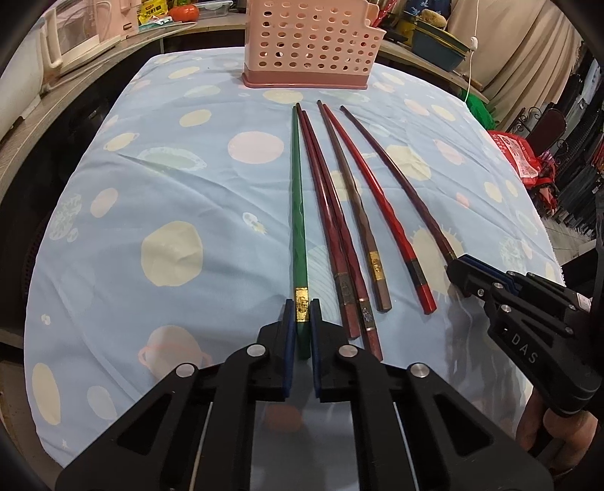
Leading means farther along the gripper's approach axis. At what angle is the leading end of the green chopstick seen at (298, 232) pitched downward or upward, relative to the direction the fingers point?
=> up by 47°
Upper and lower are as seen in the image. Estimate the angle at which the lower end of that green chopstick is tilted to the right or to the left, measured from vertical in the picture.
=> right by 2°
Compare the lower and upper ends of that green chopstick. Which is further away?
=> upper
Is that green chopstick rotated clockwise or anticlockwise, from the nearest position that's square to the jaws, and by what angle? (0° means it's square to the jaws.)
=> anticlockwise by 3°
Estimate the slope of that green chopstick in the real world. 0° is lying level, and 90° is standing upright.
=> 1°
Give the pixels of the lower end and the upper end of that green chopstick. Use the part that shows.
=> (304, 359) and (293, 105)
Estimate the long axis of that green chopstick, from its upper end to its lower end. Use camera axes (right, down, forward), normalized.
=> x=0.04, y=0.88, z=-0.47
